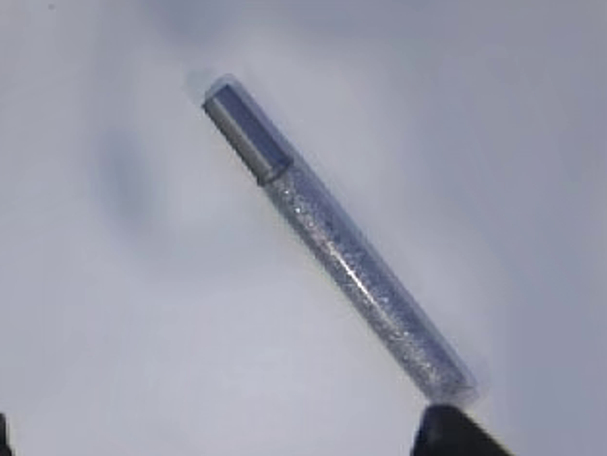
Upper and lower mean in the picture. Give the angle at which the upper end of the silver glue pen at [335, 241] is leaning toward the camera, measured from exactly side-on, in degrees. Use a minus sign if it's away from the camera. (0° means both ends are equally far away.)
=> 10
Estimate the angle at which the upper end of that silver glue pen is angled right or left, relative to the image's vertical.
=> 38° left
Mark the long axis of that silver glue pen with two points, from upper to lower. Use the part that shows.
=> [212, 87] and [463, 402]
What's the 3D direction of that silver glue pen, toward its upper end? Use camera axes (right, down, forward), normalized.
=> [-0.62, -0.78, -0.13]
